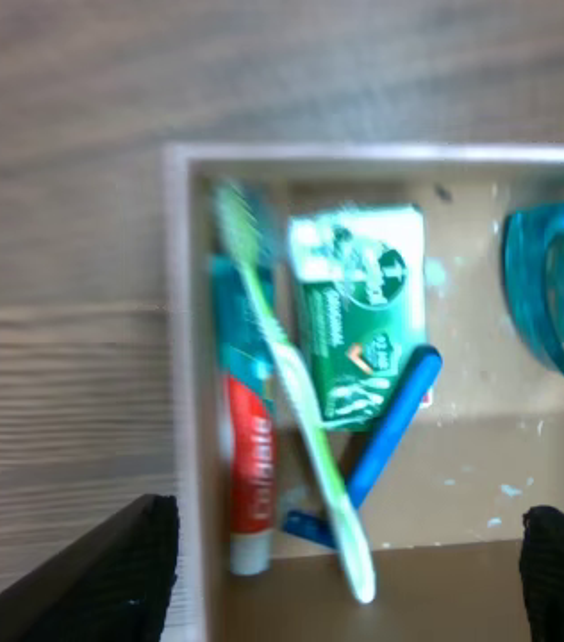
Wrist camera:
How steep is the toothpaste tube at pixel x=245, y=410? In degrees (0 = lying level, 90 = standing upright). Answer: 4 degrees
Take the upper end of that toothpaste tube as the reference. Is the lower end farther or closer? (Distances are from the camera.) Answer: Farther
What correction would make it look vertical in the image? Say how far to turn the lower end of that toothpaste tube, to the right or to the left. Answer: Turn it 4 degrees left
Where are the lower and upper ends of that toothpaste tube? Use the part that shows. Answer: x=257, y=574 and x=234, y=256
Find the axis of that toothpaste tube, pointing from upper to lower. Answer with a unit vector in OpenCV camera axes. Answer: (0.05, 0.97, 0.24)
